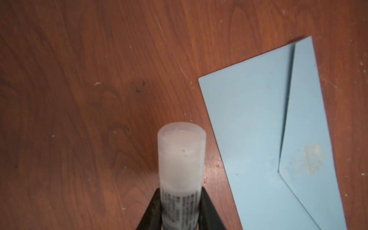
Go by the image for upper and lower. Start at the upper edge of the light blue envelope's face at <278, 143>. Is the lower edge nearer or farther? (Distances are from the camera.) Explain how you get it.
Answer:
Normal (right, down, forward): (0.07, 0.07, -1.00)
Result: Farther.
